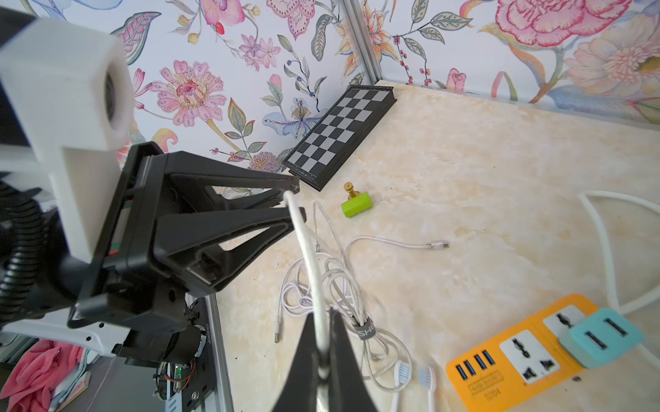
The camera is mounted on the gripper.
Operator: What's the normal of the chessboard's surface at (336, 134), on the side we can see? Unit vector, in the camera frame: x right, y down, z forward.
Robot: [-0.44, -0.55, -0.71]
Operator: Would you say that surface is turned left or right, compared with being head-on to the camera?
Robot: Left
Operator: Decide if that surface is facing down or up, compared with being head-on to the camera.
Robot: Up
